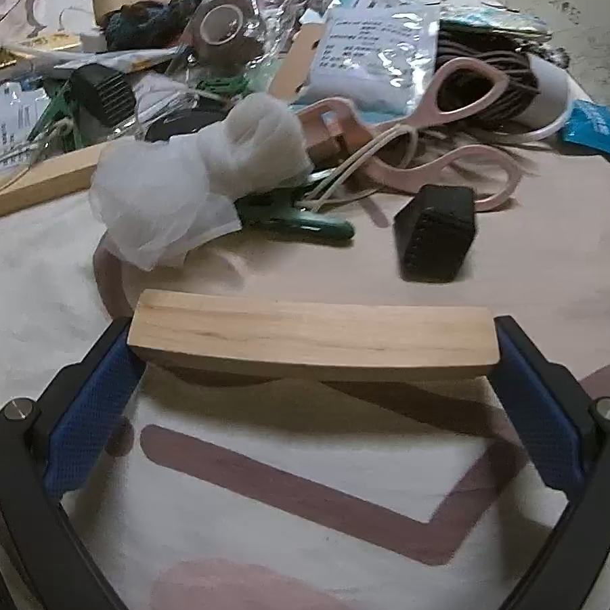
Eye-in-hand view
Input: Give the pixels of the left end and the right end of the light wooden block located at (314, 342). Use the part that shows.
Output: (129, 323) and (498, 343)
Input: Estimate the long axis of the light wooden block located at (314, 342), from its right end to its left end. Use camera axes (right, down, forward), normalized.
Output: [-1.00, -0.06, 0.02]
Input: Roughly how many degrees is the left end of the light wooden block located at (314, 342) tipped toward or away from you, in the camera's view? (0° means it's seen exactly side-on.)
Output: 0 degrees.
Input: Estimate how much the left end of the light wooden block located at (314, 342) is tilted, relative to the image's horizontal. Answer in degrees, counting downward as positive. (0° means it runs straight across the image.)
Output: -3
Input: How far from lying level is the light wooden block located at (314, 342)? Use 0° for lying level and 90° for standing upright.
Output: 2 degrees.
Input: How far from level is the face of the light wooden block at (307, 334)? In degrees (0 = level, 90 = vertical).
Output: 2 degrees.
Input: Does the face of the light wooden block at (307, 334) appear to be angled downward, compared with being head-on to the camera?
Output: Nope.
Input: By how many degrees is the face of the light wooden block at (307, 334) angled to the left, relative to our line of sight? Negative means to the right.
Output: -1
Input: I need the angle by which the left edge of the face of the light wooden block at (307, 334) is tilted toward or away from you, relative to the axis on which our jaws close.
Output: 0 degrees.
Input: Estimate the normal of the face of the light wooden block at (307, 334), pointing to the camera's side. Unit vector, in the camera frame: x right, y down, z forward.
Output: [0.01, -0.50, -0.87]
